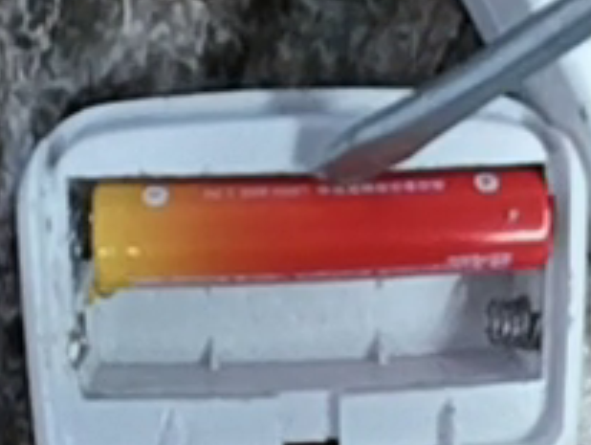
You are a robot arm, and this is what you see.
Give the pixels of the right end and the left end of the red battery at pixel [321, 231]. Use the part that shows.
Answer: [553, 221] and [90, 235]
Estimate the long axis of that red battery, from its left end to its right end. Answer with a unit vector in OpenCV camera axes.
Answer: [1.00, -0.03, 0.06]
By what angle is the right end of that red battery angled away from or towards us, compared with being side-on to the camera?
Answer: away from us by 5°
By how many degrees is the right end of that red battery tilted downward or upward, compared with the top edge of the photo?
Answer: upward by 2°
